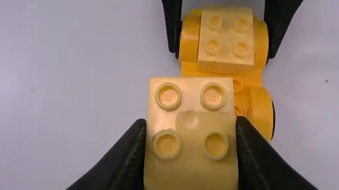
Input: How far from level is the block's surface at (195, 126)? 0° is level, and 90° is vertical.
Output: 5°
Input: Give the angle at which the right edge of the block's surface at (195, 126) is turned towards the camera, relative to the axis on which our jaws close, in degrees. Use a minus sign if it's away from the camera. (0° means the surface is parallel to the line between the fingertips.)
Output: -1
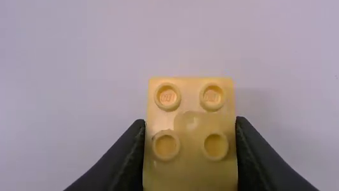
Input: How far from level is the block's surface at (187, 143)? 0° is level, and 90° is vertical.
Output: 6°
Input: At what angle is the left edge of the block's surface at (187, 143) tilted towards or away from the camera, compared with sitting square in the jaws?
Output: 1° towards
